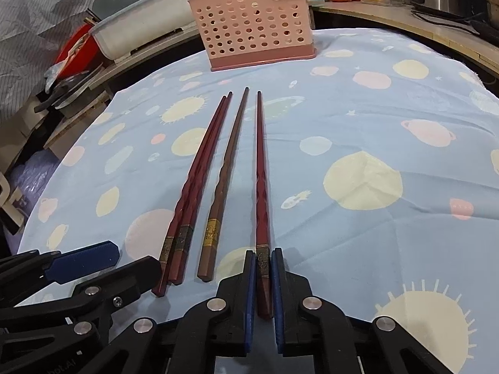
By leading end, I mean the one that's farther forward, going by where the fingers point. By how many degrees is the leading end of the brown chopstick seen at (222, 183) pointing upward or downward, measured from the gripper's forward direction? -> Upward by 35°.
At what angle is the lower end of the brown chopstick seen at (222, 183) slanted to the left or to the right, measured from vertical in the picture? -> To the left by 13°.
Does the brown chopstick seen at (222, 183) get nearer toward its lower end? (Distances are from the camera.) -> Yes.
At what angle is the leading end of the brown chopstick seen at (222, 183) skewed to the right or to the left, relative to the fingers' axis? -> To the right by 3°.
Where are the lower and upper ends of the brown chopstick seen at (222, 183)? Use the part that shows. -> (203, 281) and (247, 87)
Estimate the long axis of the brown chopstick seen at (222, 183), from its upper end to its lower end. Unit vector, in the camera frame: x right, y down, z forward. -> (-0.09, 0.73, -0.68)
